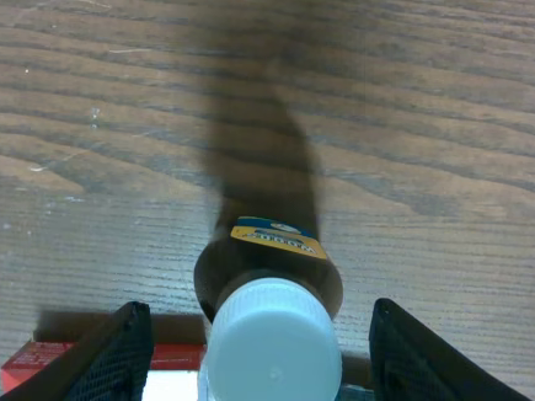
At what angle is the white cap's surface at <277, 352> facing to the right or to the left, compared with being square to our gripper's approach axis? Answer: Right by 5°
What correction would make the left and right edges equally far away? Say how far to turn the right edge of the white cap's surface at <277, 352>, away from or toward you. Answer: Turn it toward me by 8°
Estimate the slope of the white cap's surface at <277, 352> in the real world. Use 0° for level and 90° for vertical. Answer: 14°
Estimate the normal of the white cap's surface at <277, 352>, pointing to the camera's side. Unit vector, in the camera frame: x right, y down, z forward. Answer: x=0.11, y=-0.13, z=-0.99
